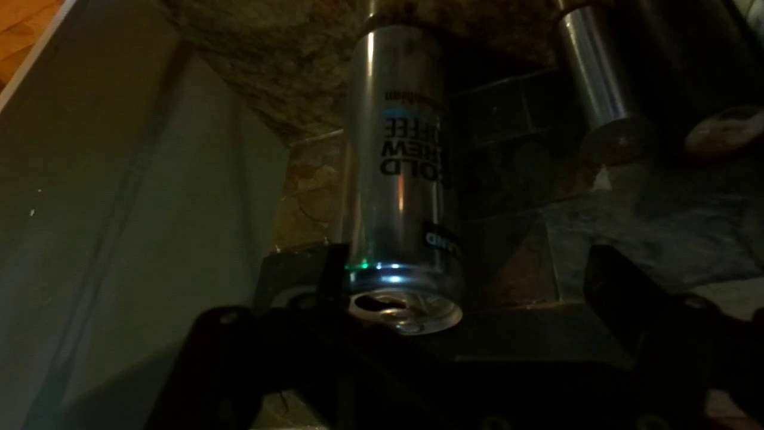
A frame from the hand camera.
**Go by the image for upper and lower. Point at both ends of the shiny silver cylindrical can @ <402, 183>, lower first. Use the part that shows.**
<410, 334> and <393, 25>

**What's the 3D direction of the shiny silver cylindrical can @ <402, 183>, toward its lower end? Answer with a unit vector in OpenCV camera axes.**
(0.02, 0.86, -0.51)

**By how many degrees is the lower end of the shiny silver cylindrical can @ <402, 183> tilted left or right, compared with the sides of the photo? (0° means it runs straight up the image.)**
right by 3 degrees

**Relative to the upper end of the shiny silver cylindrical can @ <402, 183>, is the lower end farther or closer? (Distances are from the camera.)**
closer

